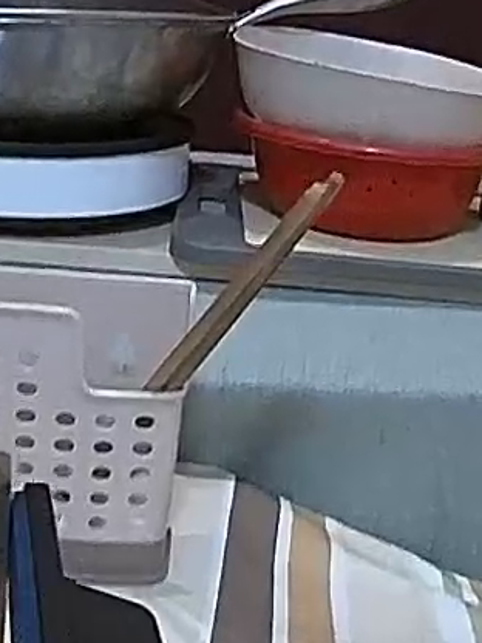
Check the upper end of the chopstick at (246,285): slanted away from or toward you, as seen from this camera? toward me
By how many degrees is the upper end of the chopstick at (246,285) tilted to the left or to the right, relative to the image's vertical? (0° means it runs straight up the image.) to the right by 39 degrees
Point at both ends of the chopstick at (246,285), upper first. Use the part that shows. (337,172) and (152,396)
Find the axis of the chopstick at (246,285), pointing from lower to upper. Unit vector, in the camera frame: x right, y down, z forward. (0.55, -0.63, -0.55)
